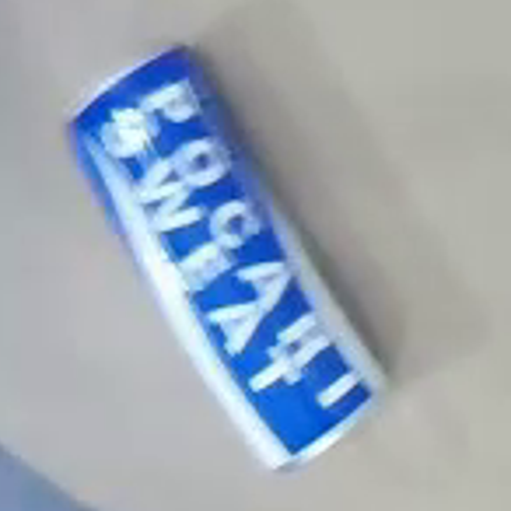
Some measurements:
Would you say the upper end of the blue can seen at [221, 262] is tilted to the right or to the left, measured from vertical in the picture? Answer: Left.
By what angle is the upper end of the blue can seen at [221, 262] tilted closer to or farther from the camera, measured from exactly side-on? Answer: 2° farther.
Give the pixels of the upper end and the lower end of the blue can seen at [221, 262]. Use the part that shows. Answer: [124, 72] and [331, 444]
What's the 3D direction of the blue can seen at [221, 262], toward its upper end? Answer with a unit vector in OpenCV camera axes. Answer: (-0.51, -0.86, 0.03)
